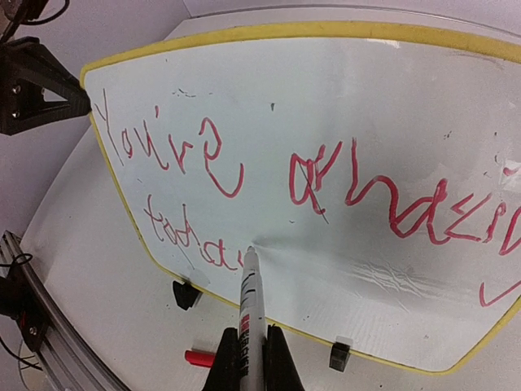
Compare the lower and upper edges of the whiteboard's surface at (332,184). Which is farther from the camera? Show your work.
Normal (right, down, forward): [-0.48, 0.56, -0.68]
Result: lower

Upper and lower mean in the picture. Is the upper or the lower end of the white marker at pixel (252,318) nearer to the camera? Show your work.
Ends: upper (253,246); lower (251,390)
Axis, lower to upper (right, down, forward): [-0.02, -0.25, 0.97]
Result: lower

